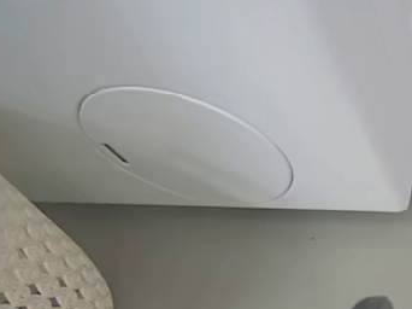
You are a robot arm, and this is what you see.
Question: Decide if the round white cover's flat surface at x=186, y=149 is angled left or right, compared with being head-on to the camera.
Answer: left

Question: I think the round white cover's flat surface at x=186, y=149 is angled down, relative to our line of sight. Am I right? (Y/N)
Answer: Y

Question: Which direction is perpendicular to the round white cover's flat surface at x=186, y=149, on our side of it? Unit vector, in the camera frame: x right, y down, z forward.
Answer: (-0.32, 0.82, -0.48)

